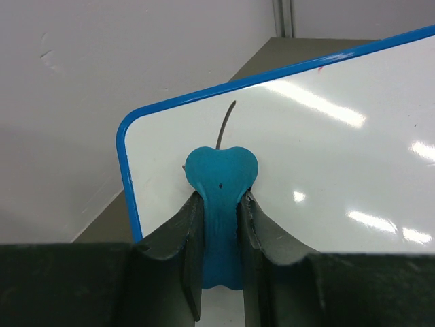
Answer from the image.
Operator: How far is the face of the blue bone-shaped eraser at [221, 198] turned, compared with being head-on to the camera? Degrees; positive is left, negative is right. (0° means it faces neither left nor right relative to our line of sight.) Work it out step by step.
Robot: Normal (right, down, forward): [-0.09, -0.17, -0.98]
Result: 4
